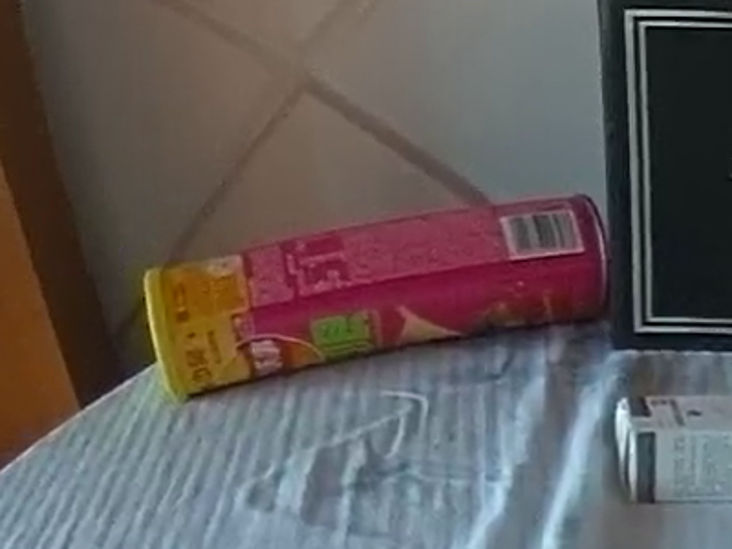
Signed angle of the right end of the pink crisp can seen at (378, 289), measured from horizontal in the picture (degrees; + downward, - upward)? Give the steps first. Ends: right (607, 259); left (152, 340)
Result: -10
